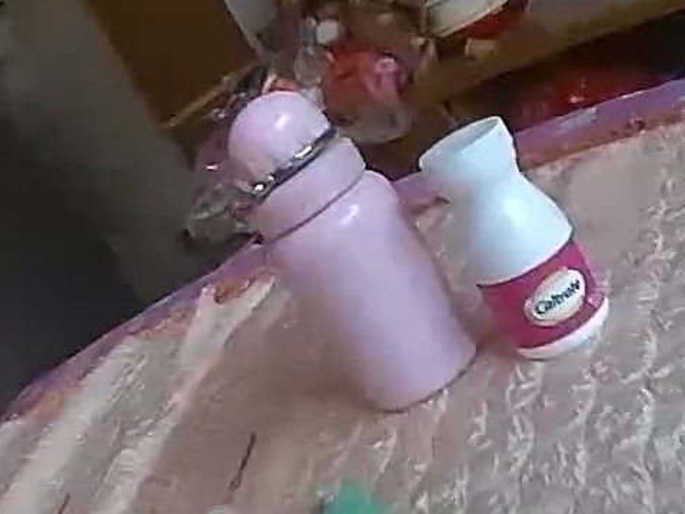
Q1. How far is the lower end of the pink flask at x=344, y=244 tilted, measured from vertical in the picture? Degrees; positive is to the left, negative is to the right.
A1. -33

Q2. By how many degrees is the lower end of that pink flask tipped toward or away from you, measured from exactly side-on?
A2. away from me by 11°

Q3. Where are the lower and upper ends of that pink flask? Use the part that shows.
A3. x=439, y=389 and x=253, y=99

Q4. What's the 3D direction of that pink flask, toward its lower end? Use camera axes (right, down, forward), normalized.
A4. [0.55, 0.81, 0.20]

